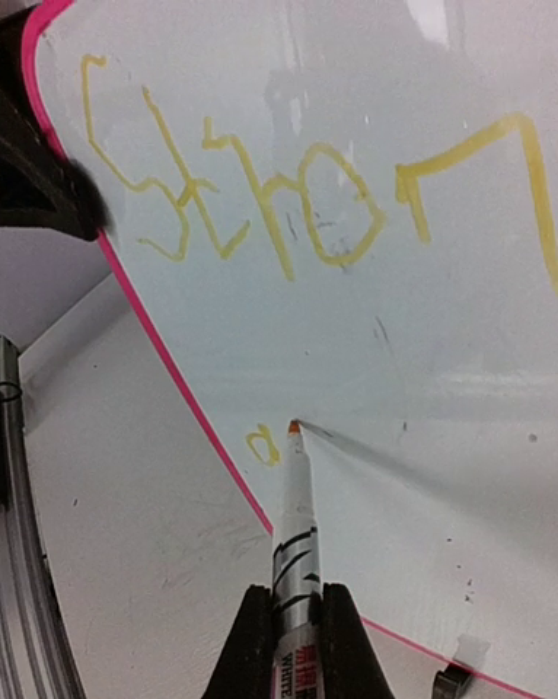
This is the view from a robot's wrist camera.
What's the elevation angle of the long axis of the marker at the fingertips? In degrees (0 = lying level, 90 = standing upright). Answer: 21 degrees
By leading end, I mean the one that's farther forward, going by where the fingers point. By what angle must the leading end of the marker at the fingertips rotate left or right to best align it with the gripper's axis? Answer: 0 degrees
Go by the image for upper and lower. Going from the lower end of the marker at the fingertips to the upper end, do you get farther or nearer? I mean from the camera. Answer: Farther
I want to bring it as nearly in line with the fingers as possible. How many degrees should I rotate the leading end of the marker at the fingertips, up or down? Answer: 0 degrees
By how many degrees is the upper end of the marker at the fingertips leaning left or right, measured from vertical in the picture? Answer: 0 degrees
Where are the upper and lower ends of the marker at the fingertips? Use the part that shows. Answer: x=297, y=421 and x=297, y=698
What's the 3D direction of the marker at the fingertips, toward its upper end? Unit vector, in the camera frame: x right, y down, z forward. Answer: [0.03, -0.44, 0.90]
